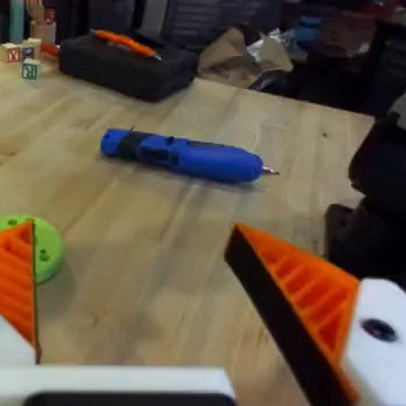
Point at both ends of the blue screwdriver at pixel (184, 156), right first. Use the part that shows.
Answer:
(277, 174) and (101, 139)
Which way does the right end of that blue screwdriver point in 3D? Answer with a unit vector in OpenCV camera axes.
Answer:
[0.97, 0.24, 0.10]
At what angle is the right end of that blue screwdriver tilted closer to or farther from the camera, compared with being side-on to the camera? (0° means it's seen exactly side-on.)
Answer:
2° farther from the camera
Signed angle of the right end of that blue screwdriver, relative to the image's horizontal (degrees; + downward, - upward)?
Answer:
11
